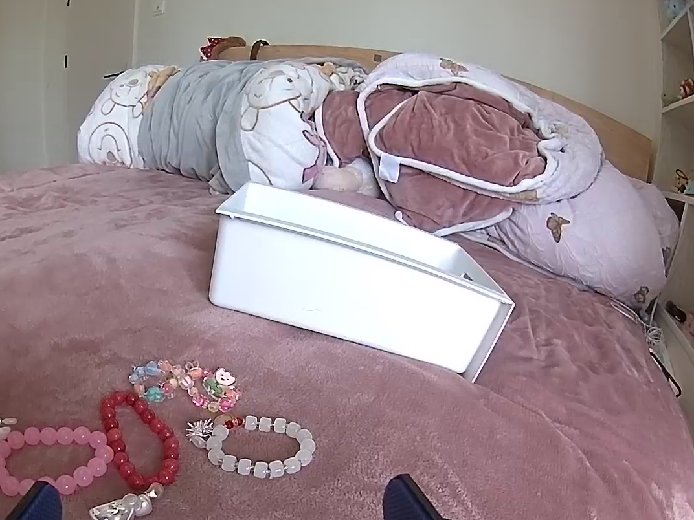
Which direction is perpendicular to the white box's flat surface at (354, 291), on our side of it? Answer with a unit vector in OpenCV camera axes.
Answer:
x=0.04, y=0.40, z=-0.92
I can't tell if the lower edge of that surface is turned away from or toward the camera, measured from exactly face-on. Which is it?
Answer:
away
